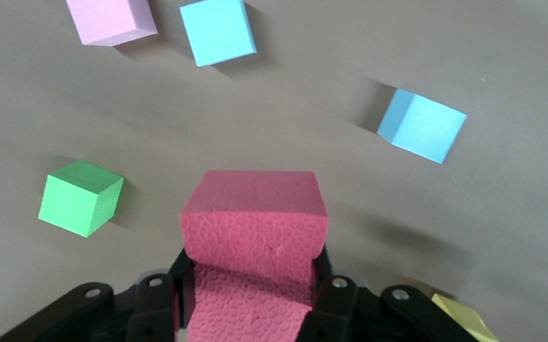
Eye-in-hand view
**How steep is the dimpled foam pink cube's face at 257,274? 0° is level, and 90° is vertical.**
3 degrees

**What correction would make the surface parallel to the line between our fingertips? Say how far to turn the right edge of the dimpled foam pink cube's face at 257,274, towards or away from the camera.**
turn it 1 degree towards the camera

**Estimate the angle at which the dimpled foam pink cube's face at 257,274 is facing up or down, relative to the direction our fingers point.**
7 degrees down

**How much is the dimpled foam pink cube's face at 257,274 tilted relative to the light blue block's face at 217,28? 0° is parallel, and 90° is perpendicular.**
3 degrees

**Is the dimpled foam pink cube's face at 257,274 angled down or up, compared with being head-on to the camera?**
down

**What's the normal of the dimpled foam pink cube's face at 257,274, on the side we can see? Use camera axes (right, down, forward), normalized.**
x=0.01, y=0.29, z=-0.96

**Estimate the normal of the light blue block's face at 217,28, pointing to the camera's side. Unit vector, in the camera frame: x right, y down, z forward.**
x=-0.01, y=0.33, z=-0.94

